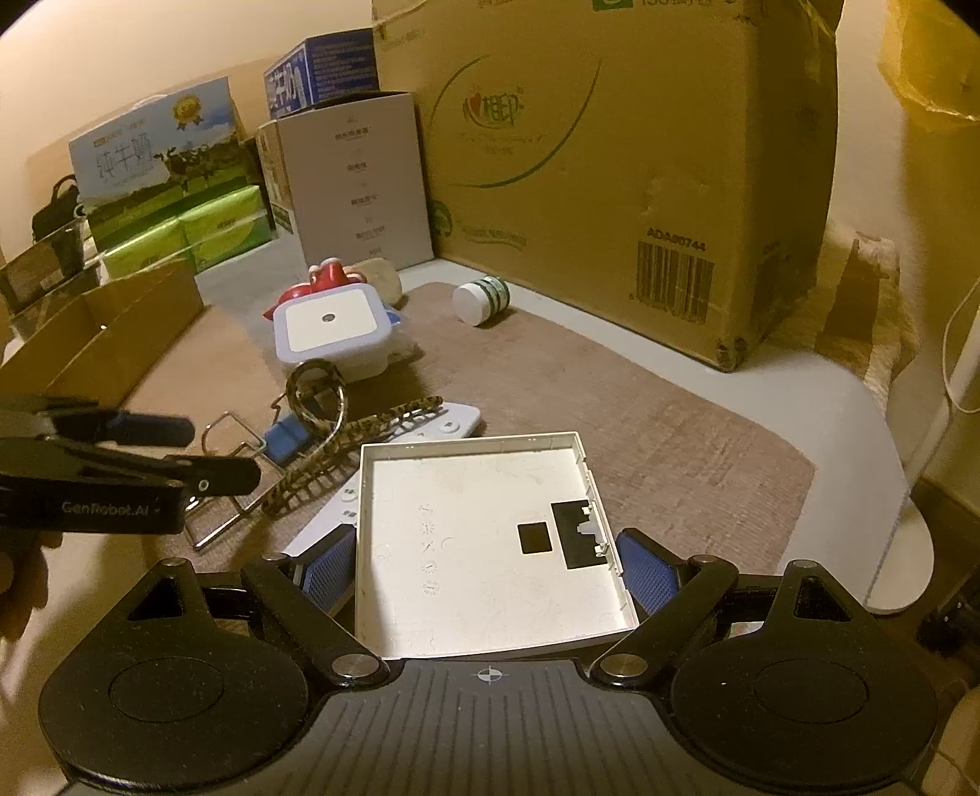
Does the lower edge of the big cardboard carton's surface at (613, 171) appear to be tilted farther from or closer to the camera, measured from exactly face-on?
Farther
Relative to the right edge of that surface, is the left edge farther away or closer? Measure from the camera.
Farther away
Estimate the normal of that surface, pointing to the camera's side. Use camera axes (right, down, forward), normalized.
(-0.76, 0.45, -0.47)
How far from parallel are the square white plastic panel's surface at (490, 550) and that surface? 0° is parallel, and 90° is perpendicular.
88°
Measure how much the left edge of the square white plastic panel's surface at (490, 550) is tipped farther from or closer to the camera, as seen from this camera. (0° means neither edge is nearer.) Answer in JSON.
{"direction": "closer", "degrees": 3}
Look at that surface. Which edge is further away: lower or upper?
The upper edge
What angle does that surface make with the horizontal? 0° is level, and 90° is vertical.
10°
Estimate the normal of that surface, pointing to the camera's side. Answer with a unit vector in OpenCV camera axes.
(0.05, -0.71, -0.70)
